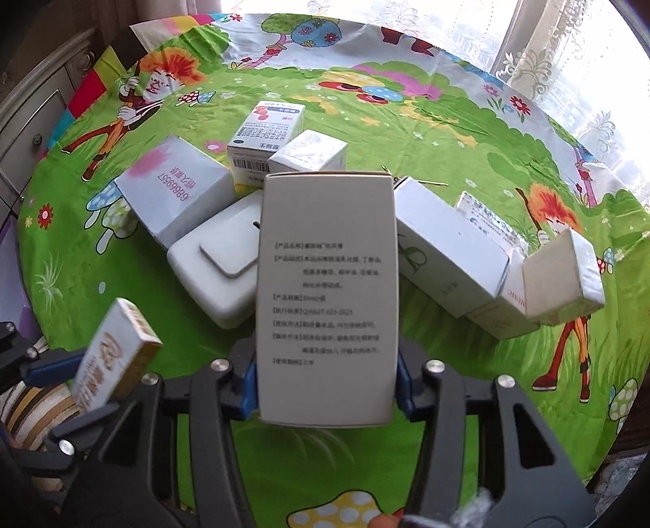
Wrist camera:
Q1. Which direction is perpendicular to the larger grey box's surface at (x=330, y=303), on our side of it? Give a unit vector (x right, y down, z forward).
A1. x=0.04, y=-0.14, z=-0.99

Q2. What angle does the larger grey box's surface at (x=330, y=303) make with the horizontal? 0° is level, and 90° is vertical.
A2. 17 deg

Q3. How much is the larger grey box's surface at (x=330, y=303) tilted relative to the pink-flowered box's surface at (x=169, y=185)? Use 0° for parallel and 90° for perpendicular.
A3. 16 deg

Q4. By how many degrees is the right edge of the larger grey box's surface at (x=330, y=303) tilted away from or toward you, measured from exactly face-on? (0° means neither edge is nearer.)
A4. away from me by 4 deg

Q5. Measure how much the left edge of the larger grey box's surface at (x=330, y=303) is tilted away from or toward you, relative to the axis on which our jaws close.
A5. toward me by 3 deg

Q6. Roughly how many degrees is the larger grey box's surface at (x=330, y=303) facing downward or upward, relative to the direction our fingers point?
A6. upward by 25 deg

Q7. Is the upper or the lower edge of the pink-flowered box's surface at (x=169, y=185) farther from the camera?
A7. the upper edge

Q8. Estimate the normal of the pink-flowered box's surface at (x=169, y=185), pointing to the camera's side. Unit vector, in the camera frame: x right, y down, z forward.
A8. x=0.09, y=-0.40, z=-0.91

